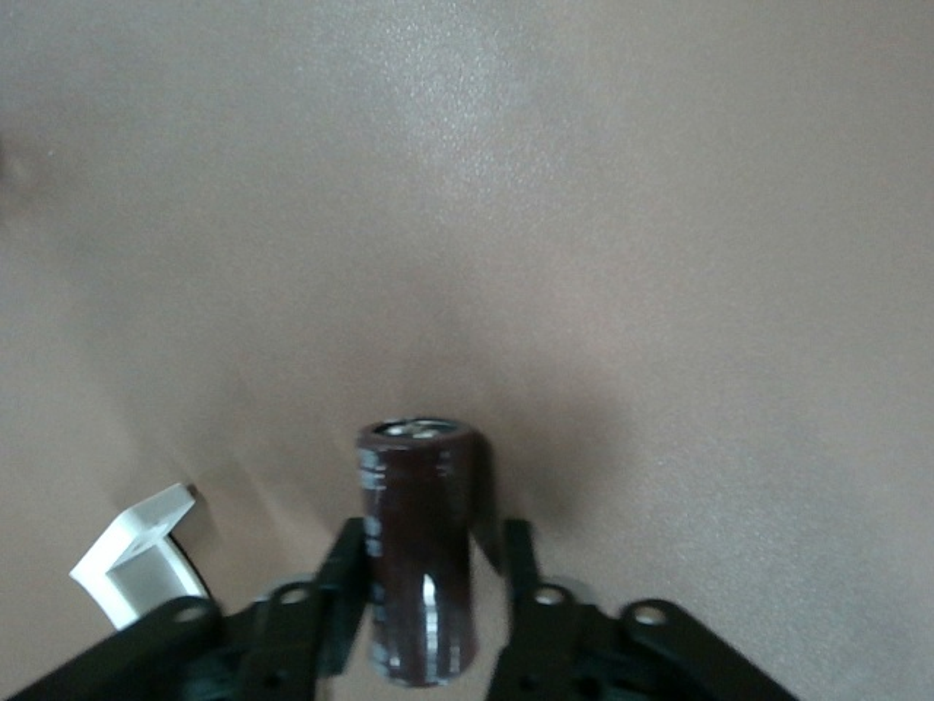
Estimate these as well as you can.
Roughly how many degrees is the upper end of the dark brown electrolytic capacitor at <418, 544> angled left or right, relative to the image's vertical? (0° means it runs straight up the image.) 4° left
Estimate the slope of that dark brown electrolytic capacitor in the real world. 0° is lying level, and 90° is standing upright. 0°
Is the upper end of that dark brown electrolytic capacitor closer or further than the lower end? closer
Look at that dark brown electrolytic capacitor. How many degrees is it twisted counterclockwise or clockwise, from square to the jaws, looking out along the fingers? 2° counterclockwise
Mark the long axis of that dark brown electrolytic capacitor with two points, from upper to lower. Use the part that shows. <410, 419> and <427, 686>
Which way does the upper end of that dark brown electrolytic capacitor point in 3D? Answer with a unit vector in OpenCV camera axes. x=-0.05, y=-1.00, z=-0.08
